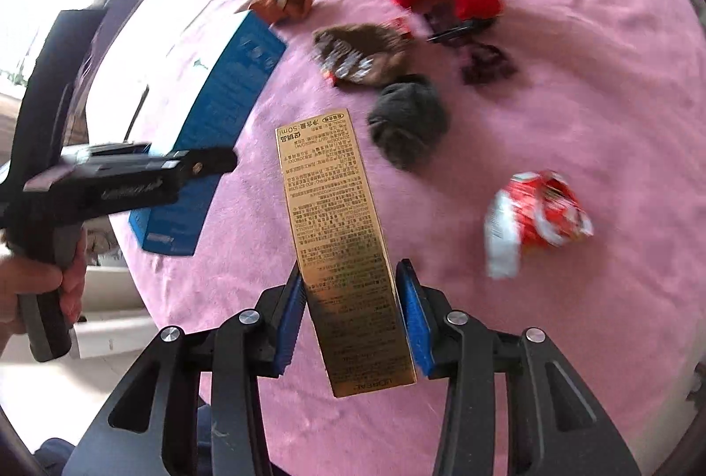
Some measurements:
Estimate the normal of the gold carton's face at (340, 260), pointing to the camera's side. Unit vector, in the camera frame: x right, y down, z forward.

[-0.10, -0.07, -0.99]

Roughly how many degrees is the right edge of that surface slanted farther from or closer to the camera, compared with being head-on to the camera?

Closer by 9 deg

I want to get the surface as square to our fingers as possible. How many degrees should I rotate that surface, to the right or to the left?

Turn it right by 7 deg

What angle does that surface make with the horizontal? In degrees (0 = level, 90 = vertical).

13 deg

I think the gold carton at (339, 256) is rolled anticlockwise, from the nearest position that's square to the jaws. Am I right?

Yes

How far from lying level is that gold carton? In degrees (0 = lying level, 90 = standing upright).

1 deg

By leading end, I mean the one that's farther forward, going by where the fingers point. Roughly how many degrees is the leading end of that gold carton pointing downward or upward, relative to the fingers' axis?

Up by 62 deg

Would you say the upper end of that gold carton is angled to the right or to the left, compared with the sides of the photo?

Left

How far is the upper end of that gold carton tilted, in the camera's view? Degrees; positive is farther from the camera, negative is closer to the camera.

3

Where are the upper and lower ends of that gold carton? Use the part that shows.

(308, 115) and (374, 394)

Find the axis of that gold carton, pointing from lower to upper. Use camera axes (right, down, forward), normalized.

[-0.23, -0.97, 0.09]

